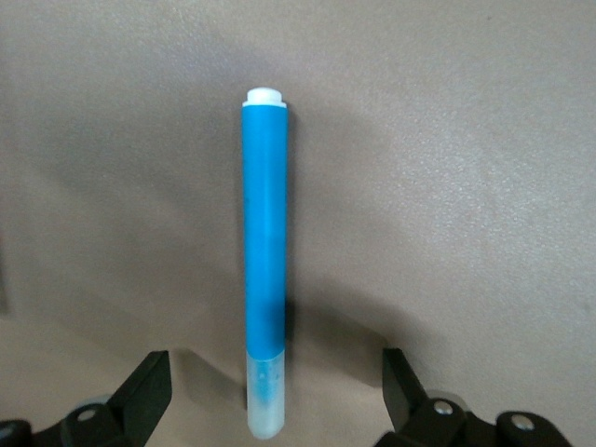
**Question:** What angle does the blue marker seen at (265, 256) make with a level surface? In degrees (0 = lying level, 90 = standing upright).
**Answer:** 1 degree.

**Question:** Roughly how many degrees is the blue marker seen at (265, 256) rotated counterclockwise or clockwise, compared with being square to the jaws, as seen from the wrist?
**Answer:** 1 degree CW.

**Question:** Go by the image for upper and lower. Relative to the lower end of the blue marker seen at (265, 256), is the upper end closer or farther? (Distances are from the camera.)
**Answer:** Closer.

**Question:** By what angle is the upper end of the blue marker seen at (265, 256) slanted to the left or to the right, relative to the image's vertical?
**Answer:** 0 degrees.

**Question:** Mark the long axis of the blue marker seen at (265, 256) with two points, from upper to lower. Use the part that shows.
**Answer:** (264, 88) and (267, 438)

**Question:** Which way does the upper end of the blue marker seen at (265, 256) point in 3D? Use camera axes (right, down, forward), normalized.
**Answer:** x=0.01, y=-0.98, z=-0.20

